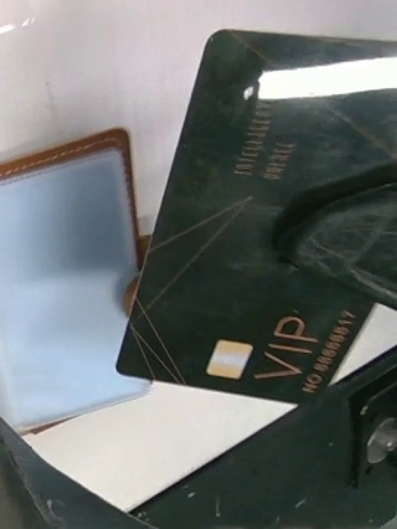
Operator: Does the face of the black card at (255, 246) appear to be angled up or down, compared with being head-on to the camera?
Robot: down
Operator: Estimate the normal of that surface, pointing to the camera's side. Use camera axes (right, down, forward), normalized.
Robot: [0.04, 0.39, -0.92]
